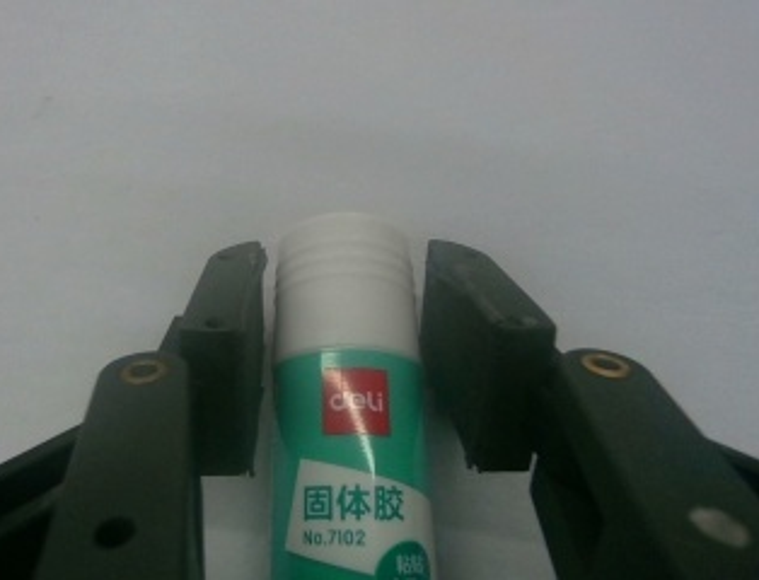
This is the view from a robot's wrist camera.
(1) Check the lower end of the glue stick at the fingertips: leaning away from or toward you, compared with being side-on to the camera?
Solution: toward
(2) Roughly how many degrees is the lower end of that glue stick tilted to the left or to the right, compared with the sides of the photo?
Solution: 1 deg right
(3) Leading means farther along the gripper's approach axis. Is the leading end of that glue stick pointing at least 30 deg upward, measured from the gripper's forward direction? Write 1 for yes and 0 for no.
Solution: 1
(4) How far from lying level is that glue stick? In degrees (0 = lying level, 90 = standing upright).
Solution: 0 deg
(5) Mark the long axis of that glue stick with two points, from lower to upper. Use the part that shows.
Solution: <350, 579> and <343, 214>
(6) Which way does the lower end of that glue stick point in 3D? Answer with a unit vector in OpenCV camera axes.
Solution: (0.05, 0.89, -0.44)
